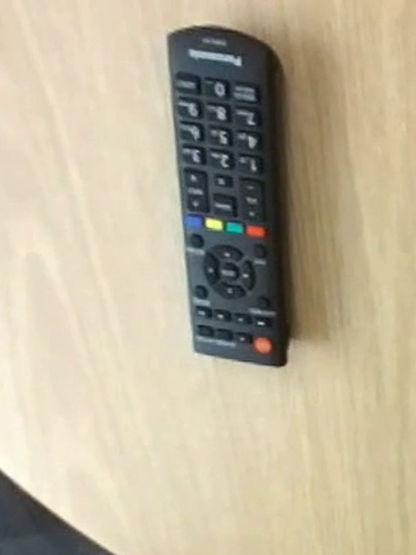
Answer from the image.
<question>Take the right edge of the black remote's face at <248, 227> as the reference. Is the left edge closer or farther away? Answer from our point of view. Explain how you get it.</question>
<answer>Normal (right, down, forward): x=-0.52, y=0.22, z=-0.82
Result: farther away</answer>
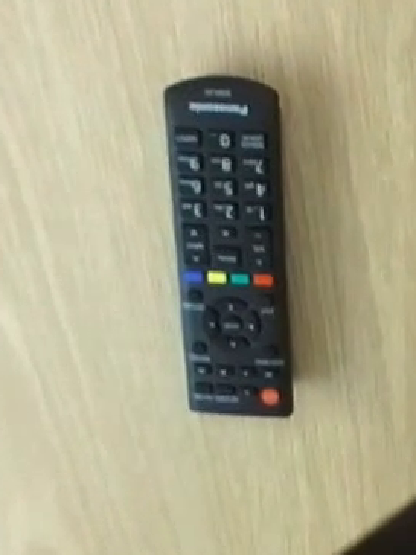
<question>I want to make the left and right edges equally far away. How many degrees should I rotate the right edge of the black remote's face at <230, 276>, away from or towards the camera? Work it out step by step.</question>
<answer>Normal (right, down, forward): x=-0.30, y=0.31, z=-0.90
Result: turn it away from the camera by 17 degrees</answer>
